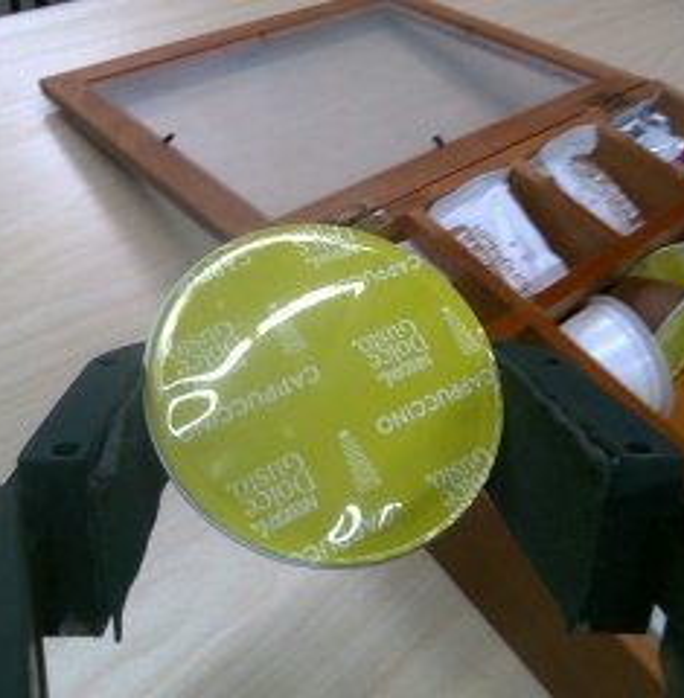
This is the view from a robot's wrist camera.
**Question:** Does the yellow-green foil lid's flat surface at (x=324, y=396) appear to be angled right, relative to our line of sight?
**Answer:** yep

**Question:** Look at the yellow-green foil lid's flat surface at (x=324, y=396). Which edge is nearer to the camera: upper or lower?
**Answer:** lower

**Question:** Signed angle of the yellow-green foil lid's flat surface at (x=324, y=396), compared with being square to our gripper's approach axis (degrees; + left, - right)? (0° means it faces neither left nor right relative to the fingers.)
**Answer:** -5

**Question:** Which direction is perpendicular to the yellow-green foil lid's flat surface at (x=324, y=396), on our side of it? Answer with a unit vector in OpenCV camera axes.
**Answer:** x=0.19, y=-0.29, z=-0.94

